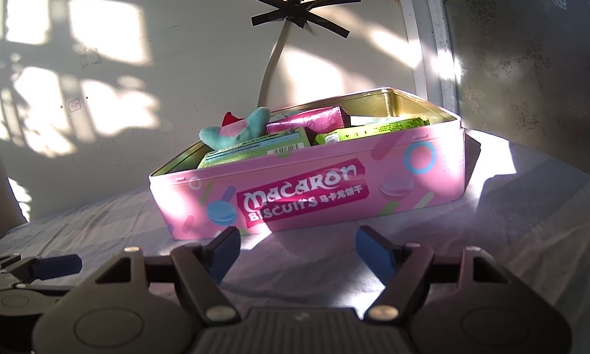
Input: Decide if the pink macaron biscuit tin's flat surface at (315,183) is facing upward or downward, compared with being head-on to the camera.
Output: downward
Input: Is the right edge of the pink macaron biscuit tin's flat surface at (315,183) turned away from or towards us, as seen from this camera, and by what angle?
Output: towards us by 2°
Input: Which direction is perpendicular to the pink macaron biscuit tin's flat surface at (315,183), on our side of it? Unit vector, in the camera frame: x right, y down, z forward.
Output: x=-0.11, y=0.38, z=-0.92
